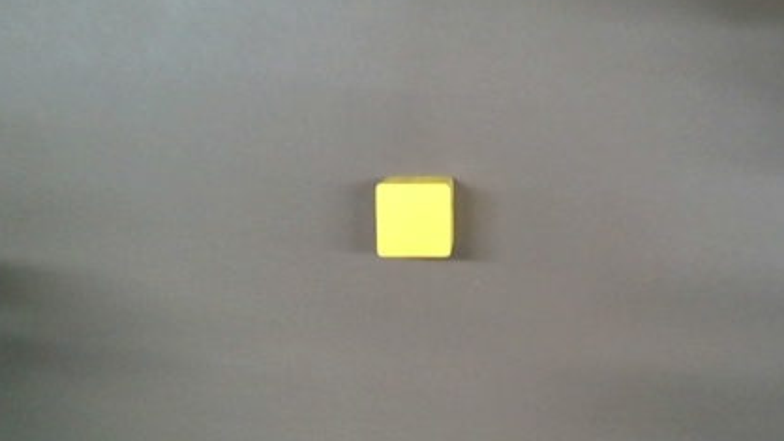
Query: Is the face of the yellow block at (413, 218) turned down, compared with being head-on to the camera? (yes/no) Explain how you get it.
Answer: Normal (right, down, forward): [-0.19, 0.16, -0.97]
Result: Yes.
